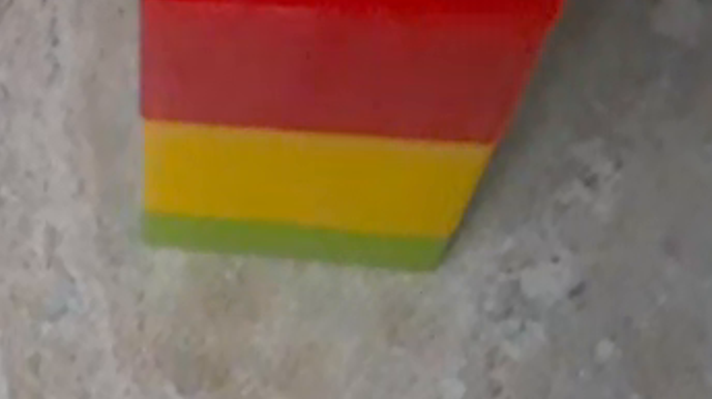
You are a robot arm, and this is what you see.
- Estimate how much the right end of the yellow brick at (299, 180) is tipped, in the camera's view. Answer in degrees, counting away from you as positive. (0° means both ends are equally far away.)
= 2
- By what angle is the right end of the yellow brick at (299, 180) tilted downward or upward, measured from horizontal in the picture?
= 6 degrees down
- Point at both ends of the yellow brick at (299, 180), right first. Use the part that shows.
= (474, 199) and (134, 163)
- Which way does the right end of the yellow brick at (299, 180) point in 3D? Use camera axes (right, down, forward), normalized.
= [0.98, 0.21, 0.06]
